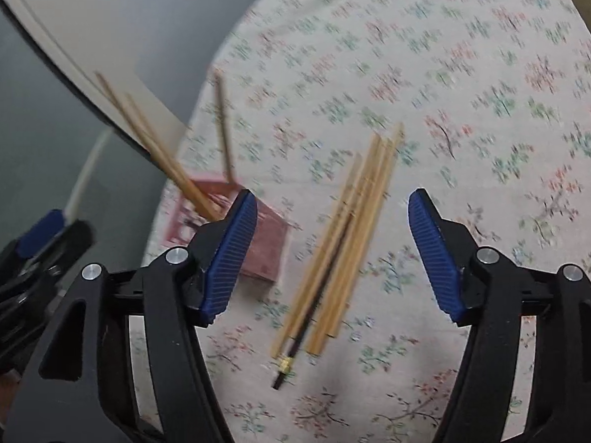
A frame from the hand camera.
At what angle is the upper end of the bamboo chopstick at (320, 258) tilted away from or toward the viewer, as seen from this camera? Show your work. Ends: upper (362, 155); lower (275, 358)
Axis, lower to upper (right, down, forward): x=0.41, y=-0.90, z=0.17
Result: away by 6°
